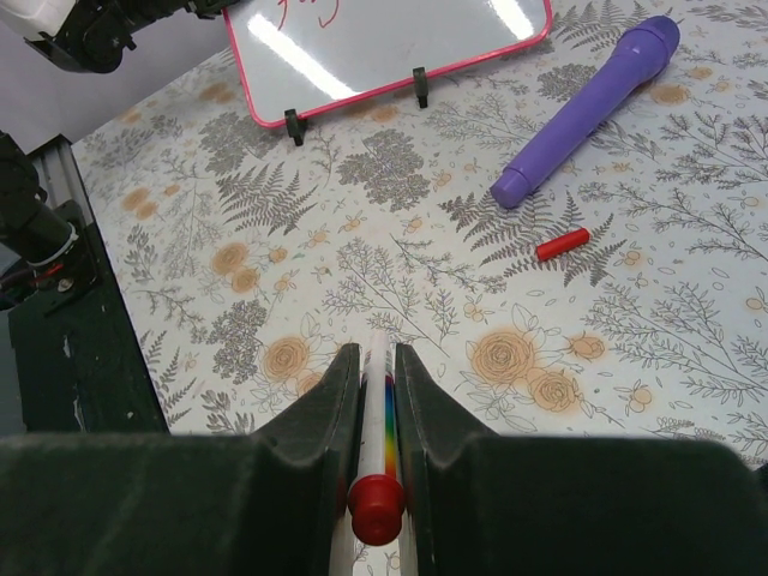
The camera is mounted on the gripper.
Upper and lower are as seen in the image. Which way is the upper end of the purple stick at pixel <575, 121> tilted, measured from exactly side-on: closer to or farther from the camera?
farther

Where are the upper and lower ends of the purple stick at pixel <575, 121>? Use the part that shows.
<674, 22> and <497, 201>

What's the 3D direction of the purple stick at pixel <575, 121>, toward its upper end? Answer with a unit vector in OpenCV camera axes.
[0.70, -0.69, 0.18]

